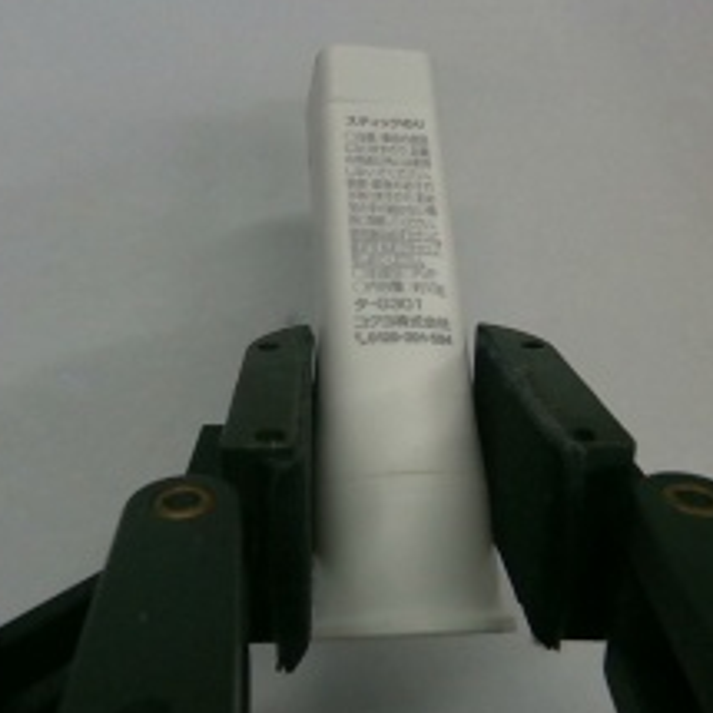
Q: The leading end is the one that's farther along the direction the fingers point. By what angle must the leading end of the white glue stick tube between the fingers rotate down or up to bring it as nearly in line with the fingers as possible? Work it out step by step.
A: Ends: upper column 363, row 43; lower column 416, row 634
Axis, lower to upper (right, down, forward): x=-0.07, y=-0.95, z=0.31
Fingers: x=-0.03, y=-0.35, z=0.94
Result: turn it down by 51°
